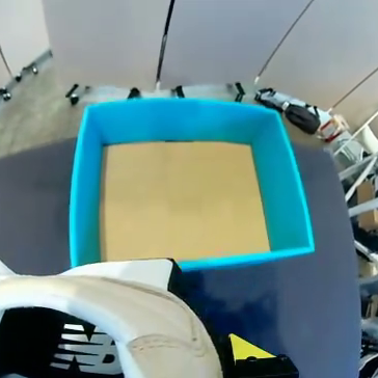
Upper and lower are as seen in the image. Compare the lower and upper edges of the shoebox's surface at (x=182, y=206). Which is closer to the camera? lower
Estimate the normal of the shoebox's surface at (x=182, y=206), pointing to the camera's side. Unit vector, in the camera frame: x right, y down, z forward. (0.16, -0.40, -0.90)
